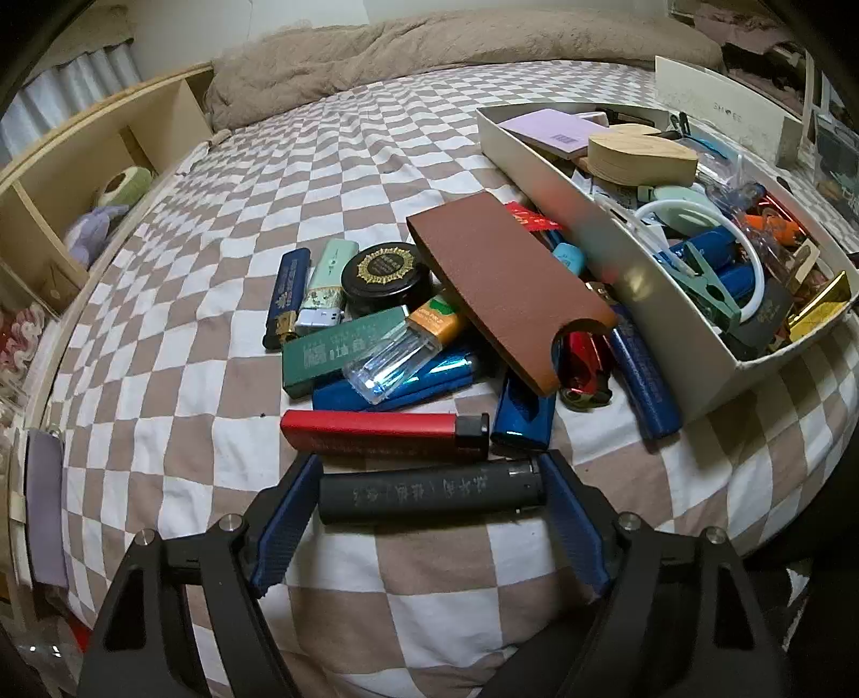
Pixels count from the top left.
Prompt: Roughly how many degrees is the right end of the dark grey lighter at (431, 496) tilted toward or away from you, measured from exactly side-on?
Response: 4° toward

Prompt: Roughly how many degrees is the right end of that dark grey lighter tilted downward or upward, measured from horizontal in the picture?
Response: 6° up

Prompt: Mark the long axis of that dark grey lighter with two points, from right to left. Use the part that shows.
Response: (543, 478) and (318, 503)

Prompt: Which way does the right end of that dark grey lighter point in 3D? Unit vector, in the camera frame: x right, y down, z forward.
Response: (0.99, -0.13, -0.01)

